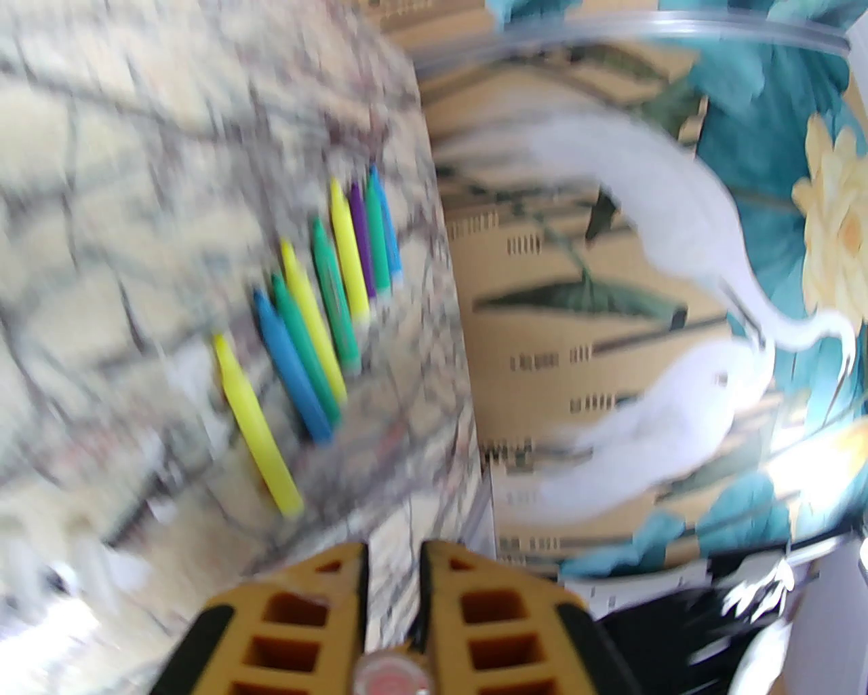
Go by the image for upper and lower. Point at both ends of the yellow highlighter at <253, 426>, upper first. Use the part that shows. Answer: <216, 335> and <295, 515>
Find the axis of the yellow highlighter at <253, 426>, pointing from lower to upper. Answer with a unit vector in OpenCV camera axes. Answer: (-0.23, -0.91, -0.34)
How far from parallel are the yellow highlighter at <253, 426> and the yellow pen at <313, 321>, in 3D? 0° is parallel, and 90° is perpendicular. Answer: 3°
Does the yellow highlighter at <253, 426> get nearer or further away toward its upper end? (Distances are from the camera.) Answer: Nearer
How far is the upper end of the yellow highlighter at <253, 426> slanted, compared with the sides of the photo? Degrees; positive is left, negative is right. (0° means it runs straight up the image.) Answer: 24
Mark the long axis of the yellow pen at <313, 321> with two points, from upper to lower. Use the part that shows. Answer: <284, 240> and <345, 401>
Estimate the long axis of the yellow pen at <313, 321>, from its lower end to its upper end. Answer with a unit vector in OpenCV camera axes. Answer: (-0.28, -0.90, -0.35)
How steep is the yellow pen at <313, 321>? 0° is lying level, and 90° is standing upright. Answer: 4°
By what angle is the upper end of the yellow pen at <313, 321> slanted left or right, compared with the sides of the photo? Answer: 21° left
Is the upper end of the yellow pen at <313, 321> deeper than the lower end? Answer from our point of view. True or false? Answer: False
